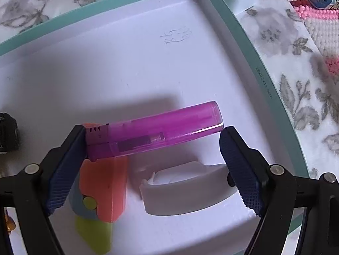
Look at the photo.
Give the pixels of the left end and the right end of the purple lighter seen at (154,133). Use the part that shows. (85,146) and (221,115)
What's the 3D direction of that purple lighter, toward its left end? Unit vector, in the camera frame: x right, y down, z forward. x=-0.97, y=0.24, z=-0.11
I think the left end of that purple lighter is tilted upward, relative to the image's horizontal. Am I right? no
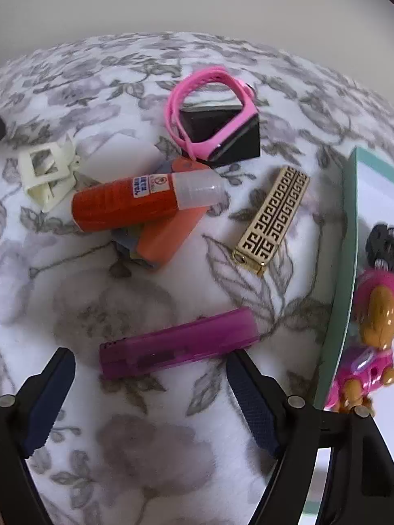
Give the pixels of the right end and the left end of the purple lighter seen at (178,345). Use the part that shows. (255,321) and (100,364)
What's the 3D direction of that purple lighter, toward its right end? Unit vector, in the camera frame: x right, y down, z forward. x=0.95, y=-0.28, z=0.12
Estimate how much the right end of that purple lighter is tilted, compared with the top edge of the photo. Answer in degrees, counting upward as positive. 16
